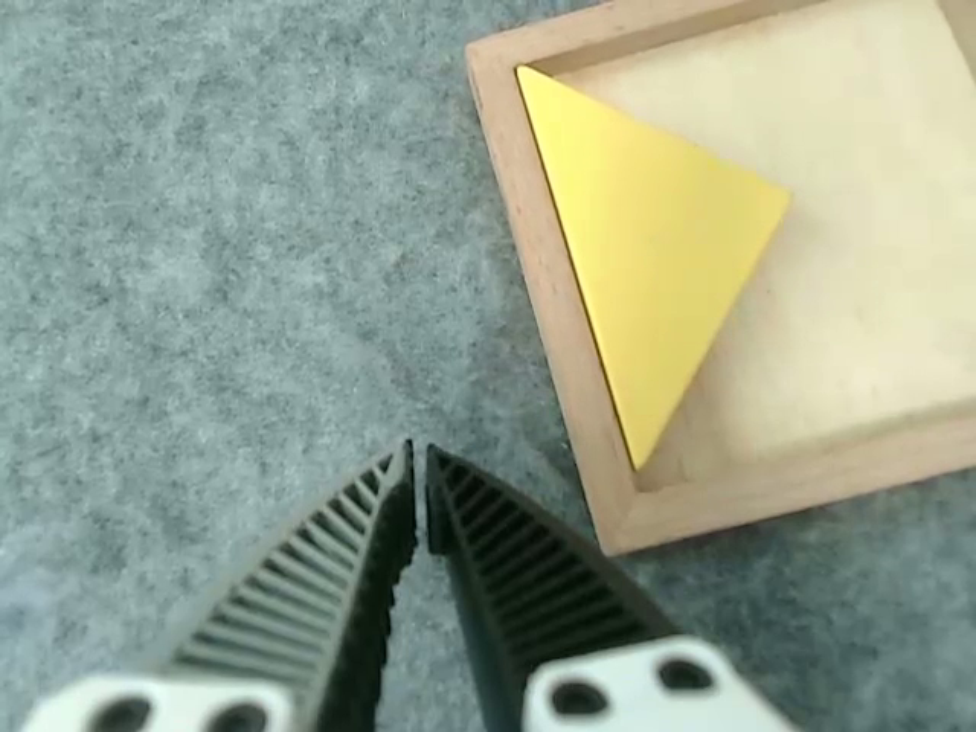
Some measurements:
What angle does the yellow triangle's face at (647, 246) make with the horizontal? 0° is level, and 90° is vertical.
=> 1°
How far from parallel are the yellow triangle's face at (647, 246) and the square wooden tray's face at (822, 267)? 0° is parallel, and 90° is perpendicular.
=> 1°
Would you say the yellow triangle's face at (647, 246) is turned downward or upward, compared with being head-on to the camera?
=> upward
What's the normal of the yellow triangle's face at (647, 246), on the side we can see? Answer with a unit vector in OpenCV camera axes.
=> [-0.11, -0.20, -0.97]
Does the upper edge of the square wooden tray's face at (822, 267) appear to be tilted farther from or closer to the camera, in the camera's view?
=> farther from the camera
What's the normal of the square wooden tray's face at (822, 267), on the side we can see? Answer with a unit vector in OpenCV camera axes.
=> [-0.10, -0.21, -0.97]
